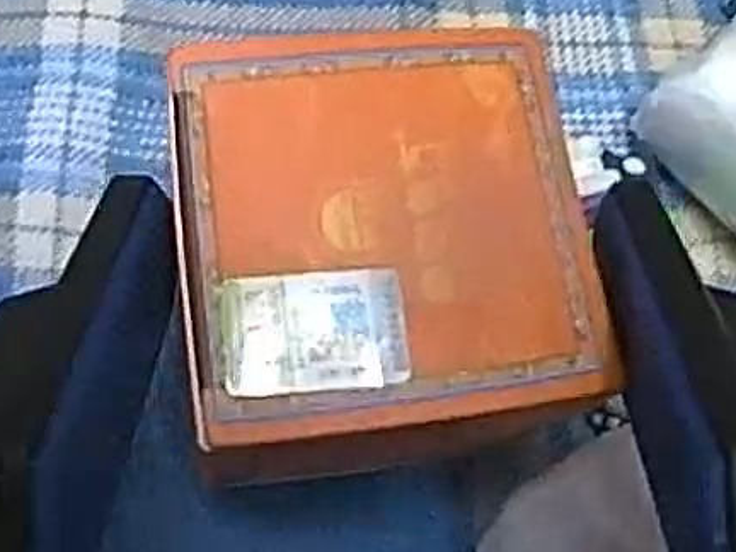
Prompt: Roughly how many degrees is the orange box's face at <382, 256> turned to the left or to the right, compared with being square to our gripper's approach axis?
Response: Right by 10 degrees.

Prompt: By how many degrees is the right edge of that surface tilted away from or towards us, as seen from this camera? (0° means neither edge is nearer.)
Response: Away by 8 degrees.

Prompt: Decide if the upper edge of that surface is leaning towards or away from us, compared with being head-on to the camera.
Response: Away.

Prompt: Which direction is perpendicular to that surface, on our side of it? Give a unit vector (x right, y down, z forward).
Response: x=0.12, y=-0.13, z=-0.98

